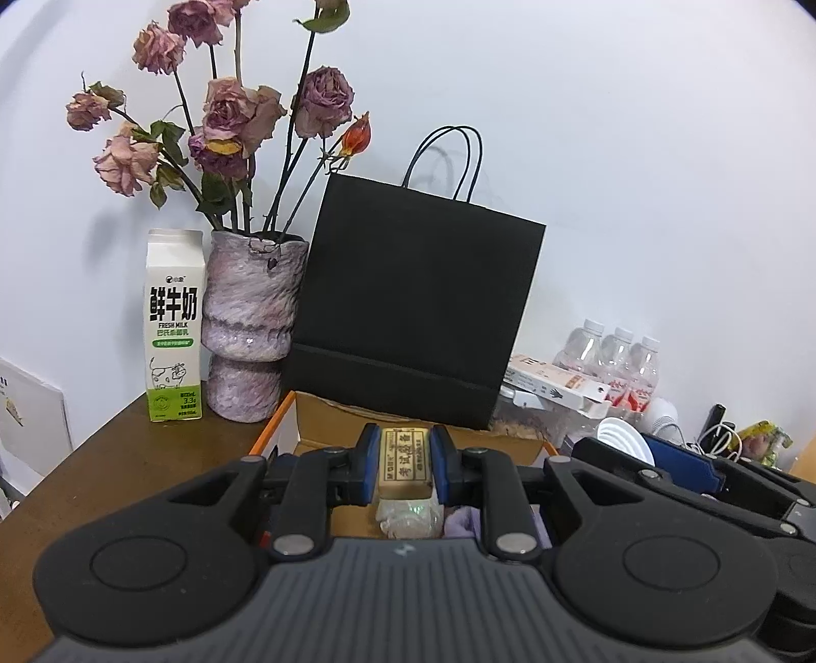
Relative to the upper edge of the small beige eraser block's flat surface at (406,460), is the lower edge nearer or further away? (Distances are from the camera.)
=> Nearer.
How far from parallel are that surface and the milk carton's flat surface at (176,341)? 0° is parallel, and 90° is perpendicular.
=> 79 degrees.
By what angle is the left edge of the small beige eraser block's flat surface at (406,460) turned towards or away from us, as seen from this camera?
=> Away by 3 degrees.
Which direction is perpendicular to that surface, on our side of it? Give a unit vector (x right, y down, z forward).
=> [-0.05, -0.77, -0.64]
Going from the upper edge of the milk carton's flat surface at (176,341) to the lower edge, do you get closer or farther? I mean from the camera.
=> Farther.
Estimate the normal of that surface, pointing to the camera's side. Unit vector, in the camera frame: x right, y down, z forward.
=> [0.61, 0.32, -0.72]
